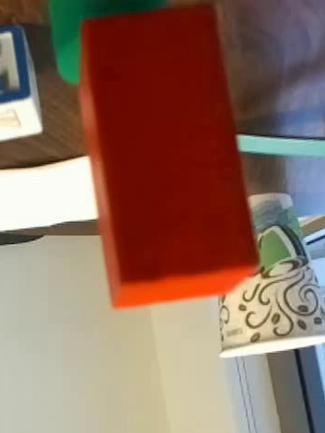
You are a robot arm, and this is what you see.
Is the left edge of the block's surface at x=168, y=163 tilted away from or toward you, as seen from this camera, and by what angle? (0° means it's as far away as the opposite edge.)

Toward me by 7 degrees.

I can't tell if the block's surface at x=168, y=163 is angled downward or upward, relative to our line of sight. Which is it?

Upward.

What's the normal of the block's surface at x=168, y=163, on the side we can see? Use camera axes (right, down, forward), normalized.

(0.10, -0.32, -0.94)

